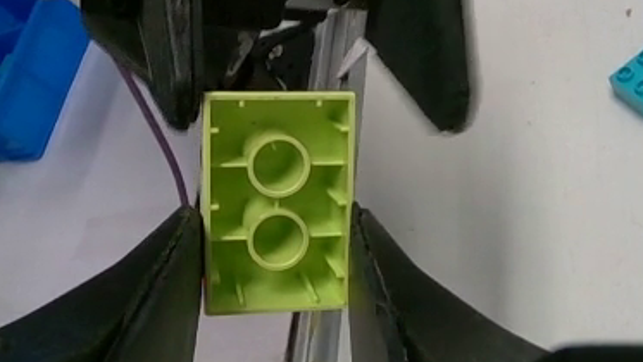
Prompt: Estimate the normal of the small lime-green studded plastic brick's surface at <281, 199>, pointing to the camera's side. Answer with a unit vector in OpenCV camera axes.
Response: [0.18, 0.13, -0.98]

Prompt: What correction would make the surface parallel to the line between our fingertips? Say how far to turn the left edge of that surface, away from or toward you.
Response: turn it 9 degrees away from me

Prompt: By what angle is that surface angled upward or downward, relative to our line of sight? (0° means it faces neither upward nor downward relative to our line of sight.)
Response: 9 degrees down

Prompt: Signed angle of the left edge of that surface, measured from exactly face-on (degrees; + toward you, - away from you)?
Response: 7

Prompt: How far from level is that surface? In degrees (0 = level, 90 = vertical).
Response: 57 degrees

